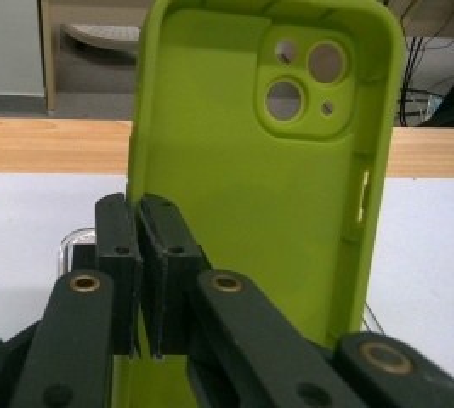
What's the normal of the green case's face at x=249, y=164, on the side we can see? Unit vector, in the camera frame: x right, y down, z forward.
x=0.35, y=0.03, z=-0.94
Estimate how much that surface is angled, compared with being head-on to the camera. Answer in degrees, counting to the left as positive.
-24
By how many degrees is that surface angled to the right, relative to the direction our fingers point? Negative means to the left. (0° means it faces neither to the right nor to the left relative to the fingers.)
1
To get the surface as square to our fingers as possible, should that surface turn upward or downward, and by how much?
Turn it downward by 16 degrees
